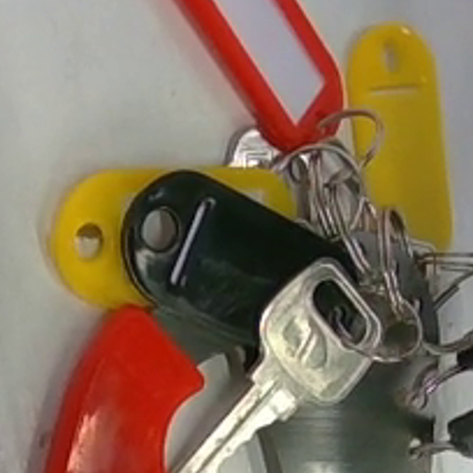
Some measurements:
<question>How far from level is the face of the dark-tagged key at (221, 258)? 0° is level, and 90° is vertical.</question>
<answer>10 degrees</answer>
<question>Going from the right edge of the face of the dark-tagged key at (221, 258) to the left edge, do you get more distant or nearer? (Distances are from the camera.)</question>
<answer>Nearer</answer>
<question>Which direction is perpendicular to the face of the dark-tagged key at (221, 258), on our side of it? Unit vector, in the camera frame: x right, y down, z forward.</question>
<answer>x=0.50, y=-0.01, z=-0.87</answer>
